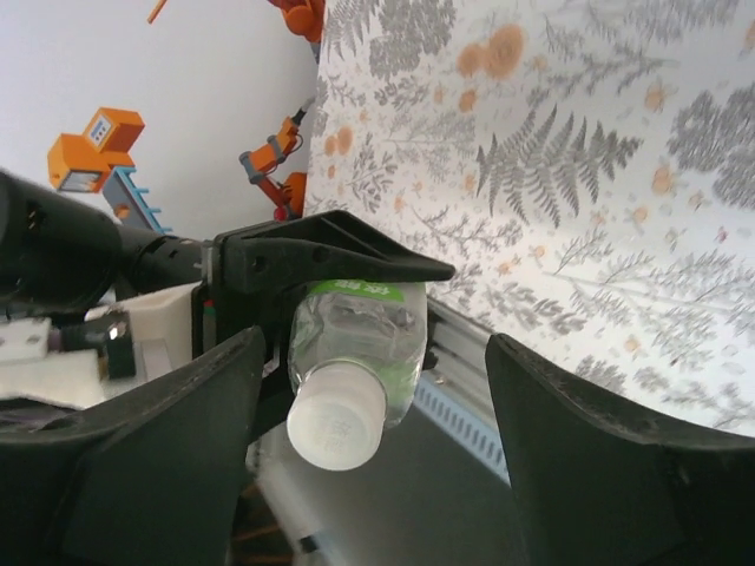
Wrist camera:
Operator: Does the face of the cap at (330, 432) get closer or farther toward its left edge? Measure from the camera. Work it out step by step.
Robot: Normal (right, down, forward): x=-0.14, y=0.22, z=-0.97
Result: farther
